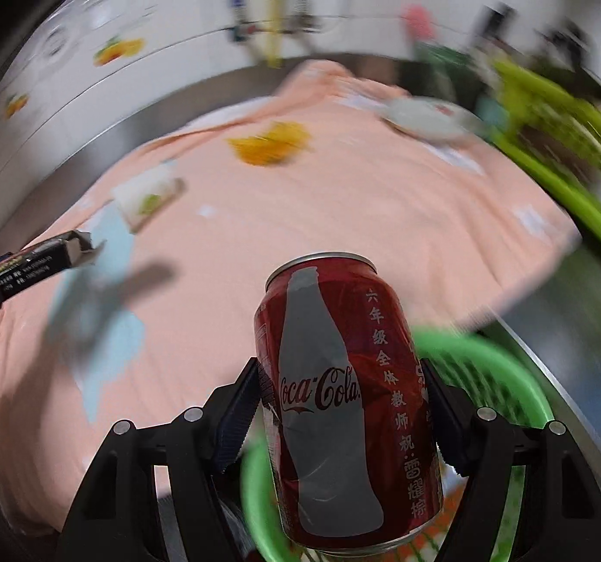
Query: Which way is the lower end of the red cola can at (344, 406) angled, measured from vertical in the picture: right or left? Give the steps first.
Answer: Ends: lower (379, 552); upper (312, 254)
Result: Right
